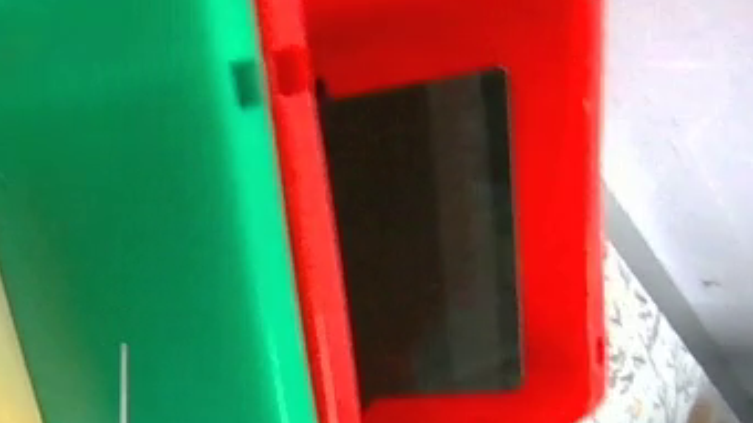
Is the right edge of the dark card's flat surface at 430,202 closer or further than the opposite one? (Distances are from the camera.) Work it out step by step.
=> Normal (right, down, forward): x=-0.21, y=0.17, z=-0.96
Result: closer
